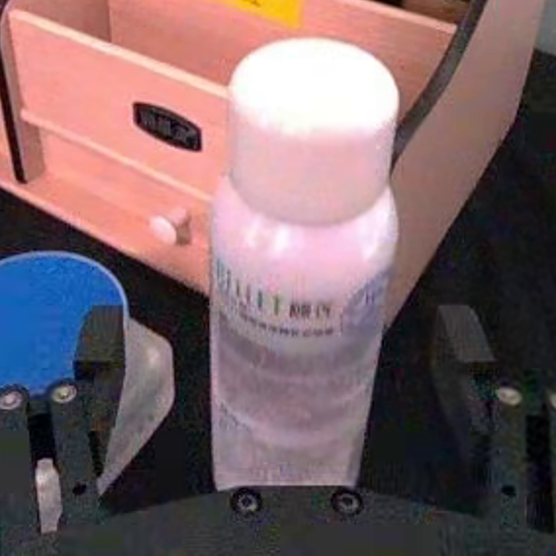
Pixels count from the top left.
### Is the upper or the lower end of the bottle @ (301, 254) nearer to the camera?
The upper end

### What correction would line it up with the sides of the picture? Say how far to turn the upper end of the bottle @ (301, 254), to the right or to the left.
Turn it 3° to the left

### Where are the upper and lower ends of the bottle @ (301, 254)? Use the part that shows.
(314, 39) and (287, 495)

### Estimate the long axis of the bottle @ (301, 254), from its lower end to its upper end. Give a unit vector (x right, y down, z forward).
x=0.04, y=-0.76, z=-0.65

